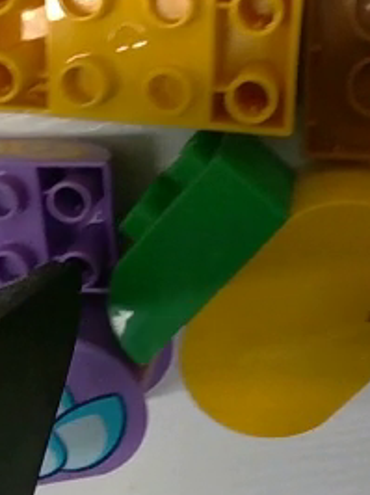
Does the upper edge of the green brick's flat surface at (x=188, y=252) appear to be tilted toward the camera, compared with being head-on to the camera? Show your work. Normal (right, down, forward): [-0.19, 0.39, -0.90]
Result: yep
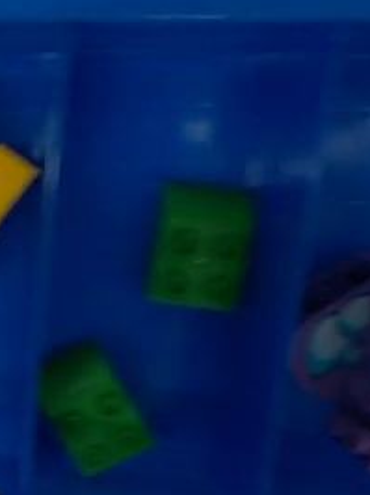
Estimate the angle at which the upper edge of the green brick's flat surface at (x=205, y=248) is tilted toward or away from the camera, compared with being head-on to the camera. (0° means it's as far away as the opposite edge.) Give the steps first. Normal (right, down, forward): [0.22, 0.12, -0.97]
Result: toward the camera by 7 deg
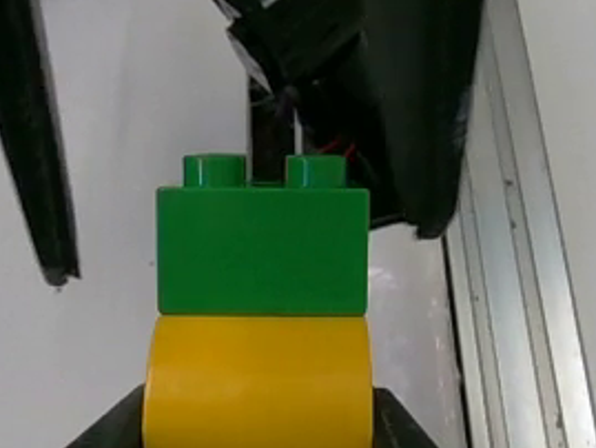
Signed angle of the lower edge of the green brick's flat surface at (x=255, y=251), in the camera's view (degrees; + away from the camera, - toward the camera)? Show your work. Normal (right, down, forward): [0.04, 0.08, -1.00]
Result: 7
